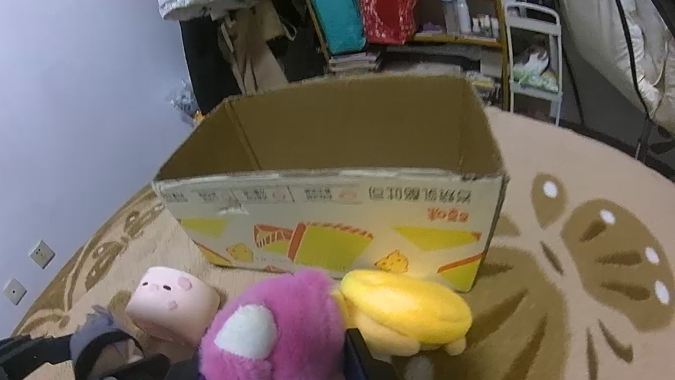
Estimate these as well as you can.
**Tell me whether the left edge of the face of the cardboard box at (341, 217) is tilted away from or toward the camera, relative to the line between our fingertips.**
Away

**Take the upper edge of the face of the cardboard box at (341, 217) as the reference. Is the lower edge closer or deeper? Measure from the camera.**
Deeper

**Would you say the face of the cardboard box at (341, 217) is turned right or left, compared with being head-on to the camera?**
Left

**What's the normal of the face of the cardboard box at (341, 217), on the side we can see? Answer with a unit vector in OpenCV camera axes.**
[-0.19, 0.69, -0.70]

